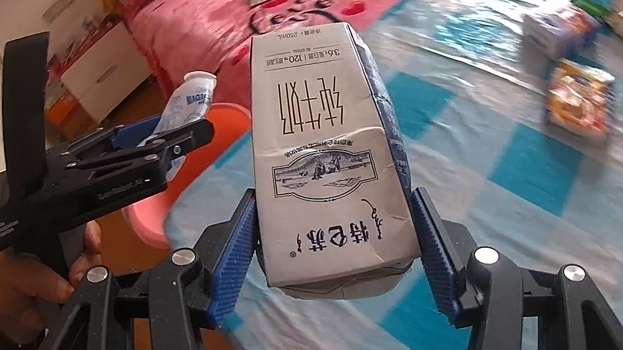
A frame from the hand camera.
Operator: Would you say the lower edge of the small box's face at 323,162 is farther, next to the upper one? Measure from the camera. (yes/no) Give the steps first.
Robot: Normal (right, down, forward): x=-0.16, y=-0.44, z=-0.88
Result: No.
